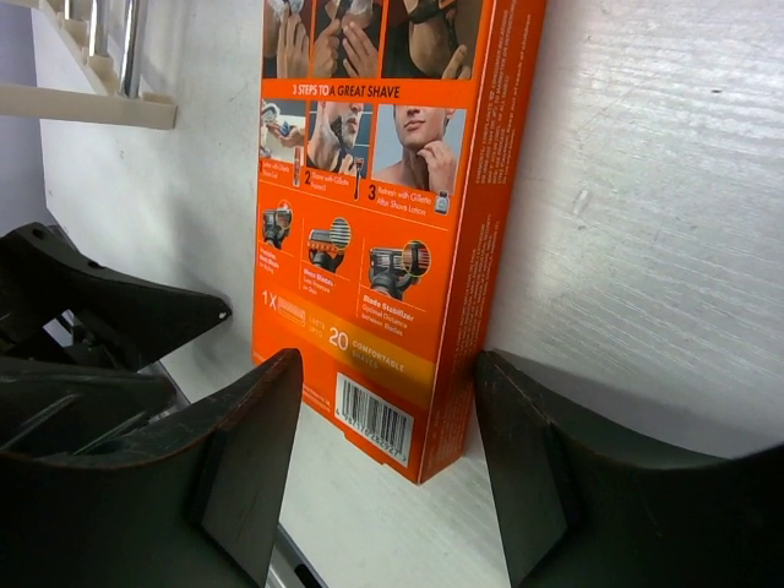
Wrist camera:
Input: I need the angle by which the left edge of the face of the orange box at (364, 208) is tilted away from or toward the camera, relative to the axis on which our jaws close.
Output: Away by 43 degrees.
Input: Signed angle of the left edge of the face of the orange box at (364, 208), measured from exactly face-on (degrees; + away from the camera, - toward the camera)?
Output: 46
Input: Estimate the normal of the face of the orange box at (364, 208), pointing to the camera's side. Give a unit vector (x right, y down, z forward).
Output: x=-0.68, y=0.14, z=-0.72
